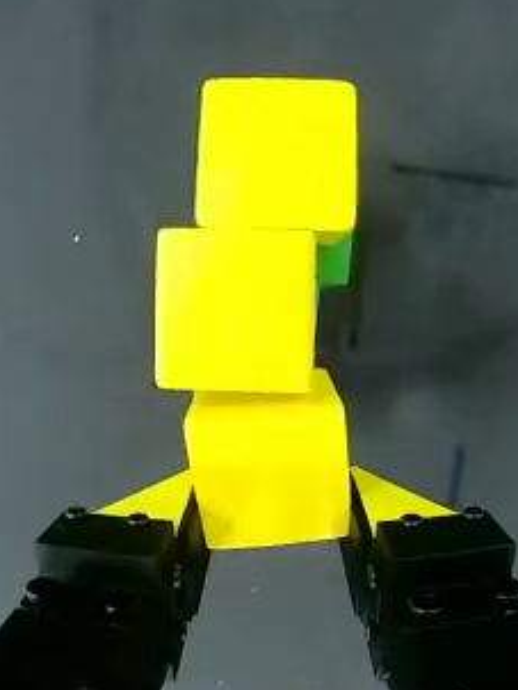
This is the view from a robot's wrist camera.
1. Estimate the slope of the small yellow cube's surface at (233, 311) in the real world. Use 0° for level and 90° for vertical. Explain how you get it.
Normal (right, down, forward): [-0.06, 0.12, -0.99]
Up: [-0.06, 0.11, -0.99]
Result: 0 degrees
